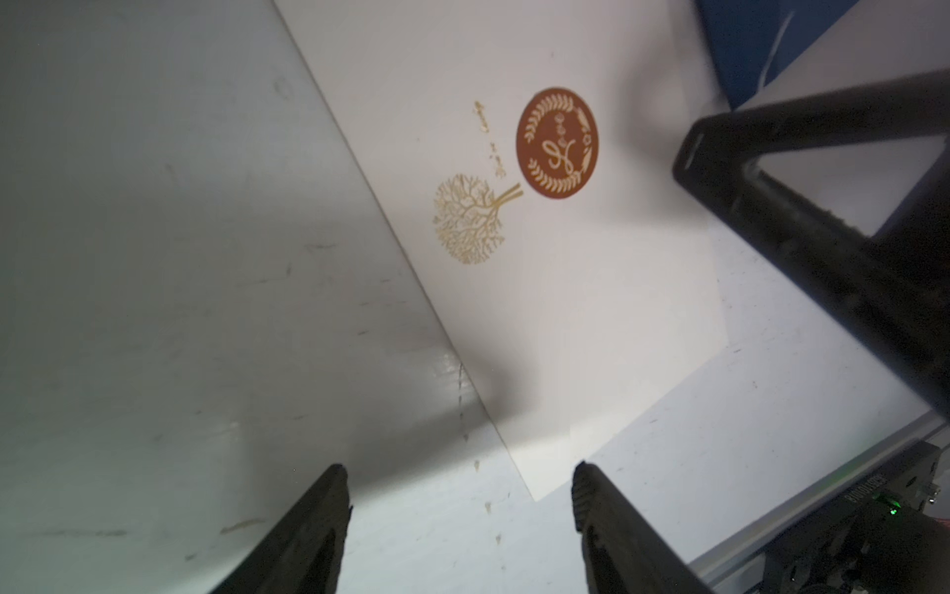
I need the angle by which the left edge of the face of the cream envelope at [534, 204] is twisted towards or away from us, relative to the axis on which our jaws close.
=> 19° towards
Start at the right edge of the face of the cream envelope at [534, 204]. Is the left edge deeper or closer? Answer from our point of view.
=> closer
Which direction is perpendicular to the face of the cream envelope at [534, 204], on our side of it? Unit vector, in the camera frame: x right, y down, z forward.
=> x=0.35, y=0.23, z=-0.91
